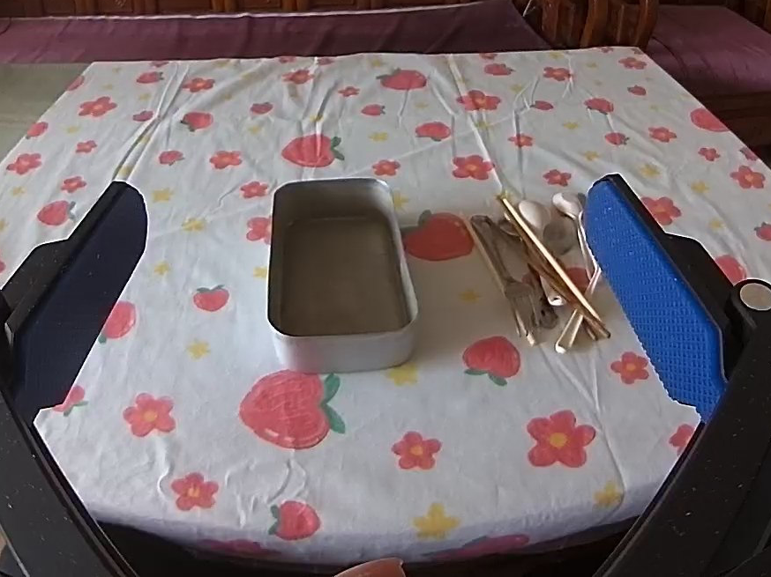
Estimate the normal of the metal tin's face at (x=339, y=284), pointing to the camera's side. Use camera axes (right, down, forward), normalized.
[0.00, -0.66, -0.75]

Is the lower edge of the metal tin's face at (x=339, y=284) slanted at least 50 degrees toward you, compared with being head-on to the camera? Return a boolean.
false

